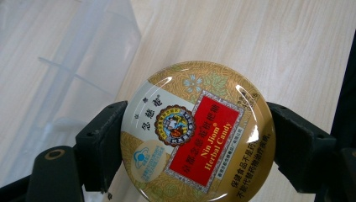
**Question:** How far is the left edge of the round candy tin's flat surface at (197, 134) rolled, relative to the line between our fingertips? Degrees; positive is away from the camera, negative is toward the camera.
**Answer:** 2

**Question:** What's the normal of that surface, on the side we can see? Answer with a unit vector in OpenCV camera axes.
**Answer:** (-0.04, -0.04, -1.00)

